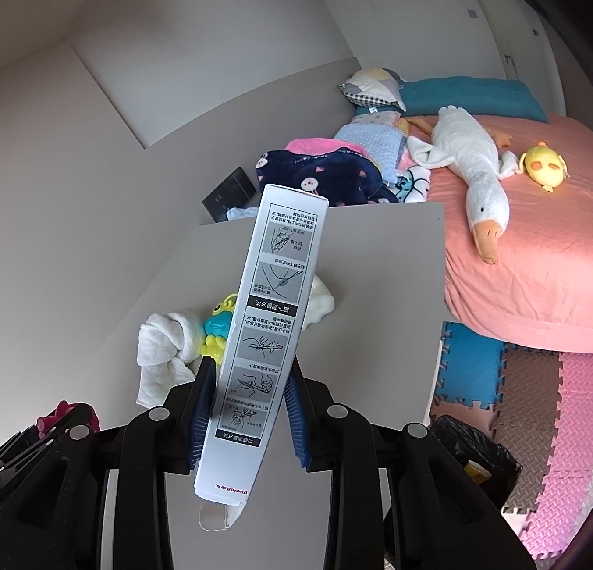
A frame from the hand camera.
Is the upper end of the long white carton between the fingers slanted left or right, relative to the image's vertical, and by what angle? 15° right
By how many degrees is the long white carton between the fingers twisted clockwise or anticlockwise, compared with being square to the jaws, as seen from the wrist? 14° clockwise
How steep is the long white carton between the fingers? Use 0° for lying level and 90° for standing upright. 33°
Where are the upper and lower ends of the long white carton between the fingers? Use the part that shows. (299, 189) and (215, 502)
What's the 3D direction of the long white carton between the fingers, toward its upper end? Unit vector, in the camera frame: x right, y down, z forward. x=0.25, y=-0.97, z=0.02
